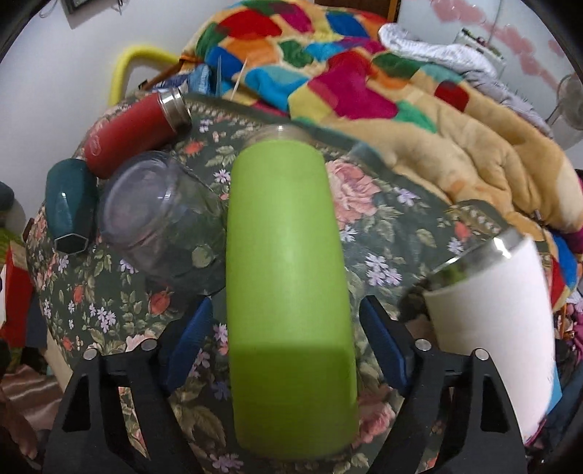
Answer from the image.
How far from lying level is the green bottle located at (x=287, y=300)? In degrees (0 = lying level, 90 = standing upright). 2°
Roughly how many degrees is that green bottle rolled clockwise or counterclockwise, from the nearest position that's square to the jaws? 5° counterclockwise
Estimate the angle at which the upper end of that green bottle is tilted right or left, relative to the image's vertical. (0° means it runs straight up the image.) 4° left
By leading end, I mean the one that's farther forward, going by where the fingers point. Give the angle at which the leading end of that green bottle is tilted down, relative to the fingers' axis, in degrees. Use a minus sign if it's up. -54
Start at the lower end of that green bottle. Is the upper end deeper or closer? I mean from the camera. Deeper
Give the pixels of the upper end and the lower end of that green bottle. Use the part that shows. (x=276, y=136) and (x=298, y=460)
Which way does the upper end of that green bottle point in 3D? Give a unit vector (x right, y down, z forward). [-0.08, -0.92, 0.38]
